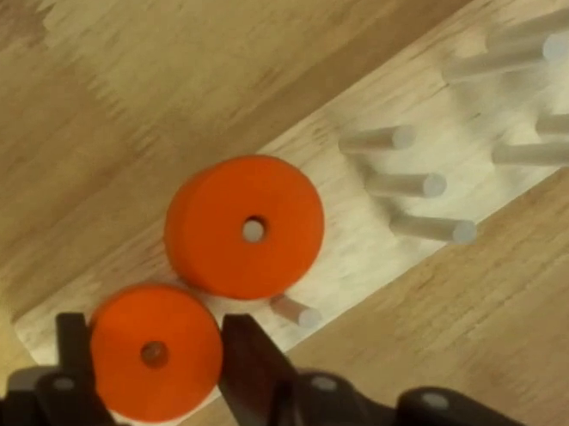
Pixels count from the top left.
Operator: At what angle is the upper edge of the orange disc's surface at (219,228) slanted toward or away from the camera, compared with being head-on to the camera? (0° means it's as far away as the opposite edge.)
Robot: 4° toward.
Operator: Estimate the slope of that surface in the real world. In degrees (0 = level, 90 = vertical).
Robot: 4°.
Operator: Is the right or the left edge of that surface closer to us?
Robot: Left.
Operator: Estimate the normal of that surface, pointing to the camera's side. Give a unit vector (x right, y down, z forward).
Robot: (0.31, 0.04, -0.95)
